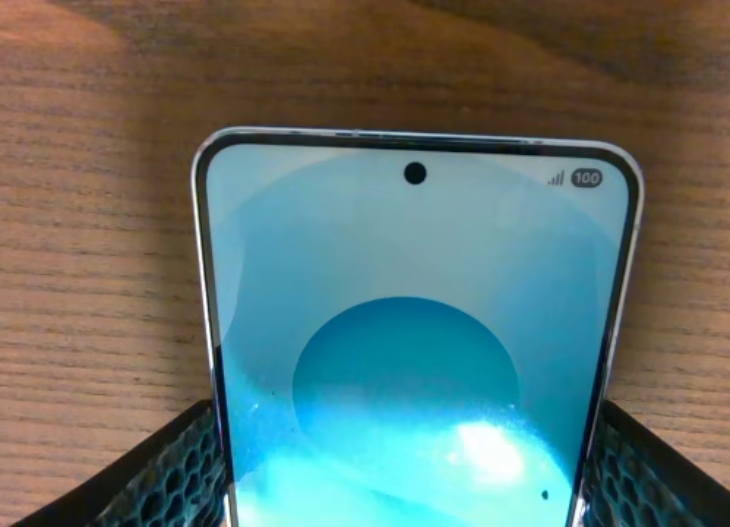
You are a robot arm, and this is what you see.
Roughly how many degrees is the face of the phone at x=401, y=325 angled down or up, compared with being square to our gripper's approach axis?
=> 8° up.
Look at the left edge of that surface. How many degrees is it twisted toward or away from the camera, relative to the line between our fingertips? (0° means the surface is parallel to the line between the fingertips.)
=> 2° away.
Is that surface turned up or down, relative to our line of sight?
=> Down.
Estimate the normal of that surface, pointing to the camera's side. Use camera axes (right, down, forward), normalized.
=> [-0.10, 0.31, -0.94]
